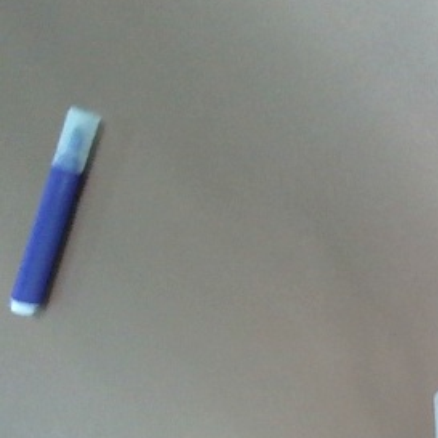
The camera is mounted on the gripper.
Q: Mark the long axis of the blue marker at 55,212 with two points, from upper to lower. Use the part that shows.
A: 86,111 and 22,315
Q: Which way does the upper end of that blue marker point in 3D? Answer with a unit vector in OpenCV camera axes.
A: (0.33, -0.93, -0.15)
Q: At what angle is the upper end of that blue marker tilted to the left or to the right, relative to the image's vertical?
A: To the right by 17 deg.
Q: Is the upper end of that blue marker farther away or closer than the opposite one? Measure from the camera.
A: Closer.
